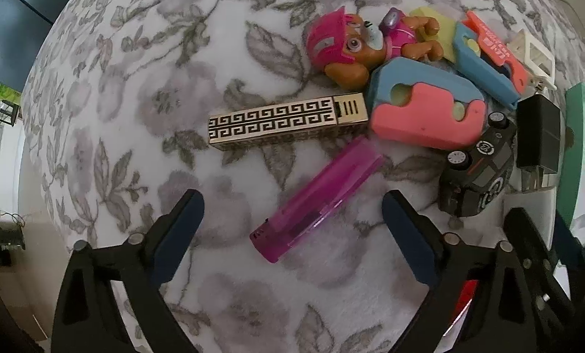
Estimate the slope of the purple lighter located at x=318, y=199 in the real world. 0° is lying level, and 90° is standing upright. 1°.
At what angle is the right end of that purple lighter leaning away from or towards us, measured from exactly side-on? Towards by 3°.
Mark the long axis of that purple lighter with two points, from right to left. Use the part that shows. x=373, y=142 and x=258, y=251
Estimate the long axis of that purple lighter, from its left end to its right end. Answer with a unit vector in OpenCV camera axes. (0.72, -0.69, -0.05)
